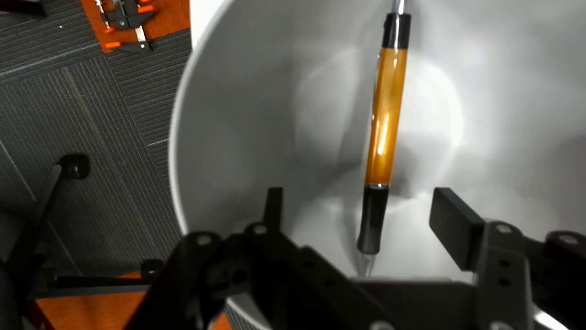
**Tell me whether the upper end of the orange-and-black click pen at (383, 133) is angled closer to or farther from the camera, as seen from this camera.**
Closer to the camera.

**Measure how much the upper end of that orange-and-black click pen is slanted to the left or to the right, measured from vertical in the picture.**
To the right by 7°.

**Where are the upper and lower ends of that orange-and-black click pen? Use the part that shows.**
(401, 0) and (367, 254)

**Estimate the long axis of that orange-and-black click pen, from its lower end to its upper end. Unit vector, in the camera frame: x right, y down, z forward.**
[0.05, -0.95, -0.30]

